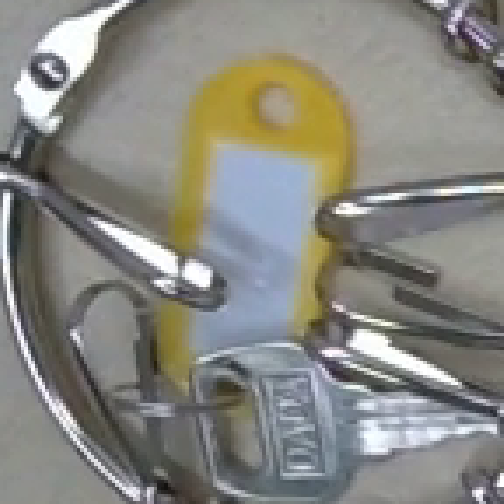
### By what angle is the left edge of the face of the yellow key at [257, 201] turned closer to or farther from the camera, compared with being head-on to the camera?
Farther from the camera by 22 degrees.

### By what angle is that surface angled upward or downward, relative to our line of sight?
Downward by 7 degrees.

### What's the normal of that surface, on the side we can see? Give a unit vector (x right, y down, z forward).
(-0.37, 0.15, -0.92)

